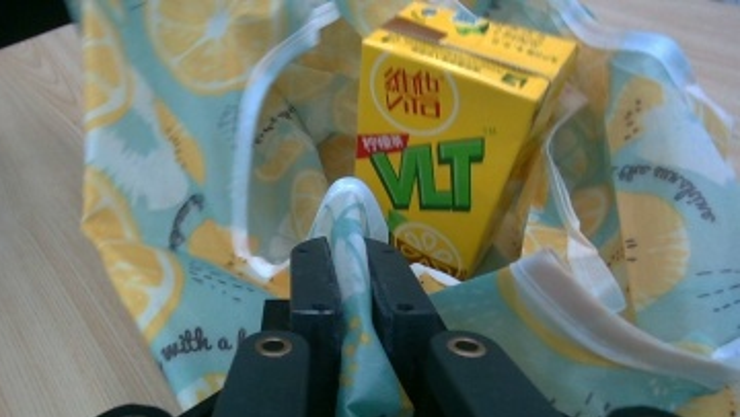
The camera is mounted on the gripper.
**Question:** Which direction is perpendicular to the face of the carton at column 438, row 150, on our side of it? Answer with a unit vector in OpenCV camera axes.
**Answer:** [-0.53, 0.58, -0.62]

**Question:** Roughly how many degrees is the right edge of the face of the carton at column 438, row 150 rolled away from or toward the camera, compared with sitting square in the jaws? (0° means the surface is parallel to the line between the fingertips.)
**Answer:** 38 degrees toward

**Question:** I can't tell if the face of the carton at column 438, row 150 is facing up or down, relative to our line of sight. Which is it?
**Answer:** down

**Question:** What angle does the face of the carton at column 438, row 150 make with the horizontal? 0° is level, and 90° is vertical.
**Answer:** 89 degrees

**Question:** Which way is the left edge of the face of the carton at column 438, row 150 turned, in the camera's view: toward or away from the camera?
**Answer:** away

